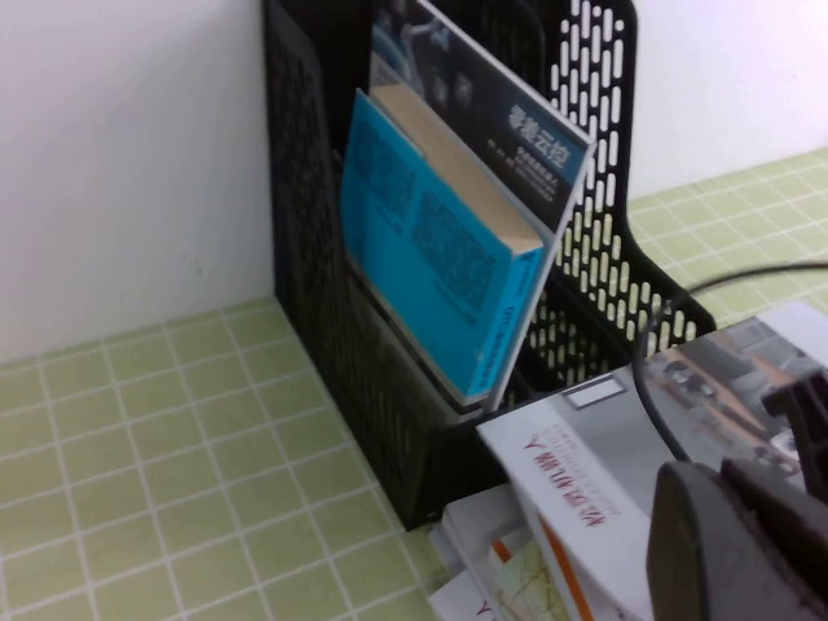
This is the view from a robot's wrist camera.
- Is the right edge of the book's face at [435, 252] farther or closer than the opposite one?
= closer
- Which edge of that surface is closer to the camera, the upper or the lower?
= the upper edge
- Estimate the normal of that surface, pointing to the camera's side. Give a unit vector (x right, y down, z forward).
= [-0.84, 0.22, -0.49]
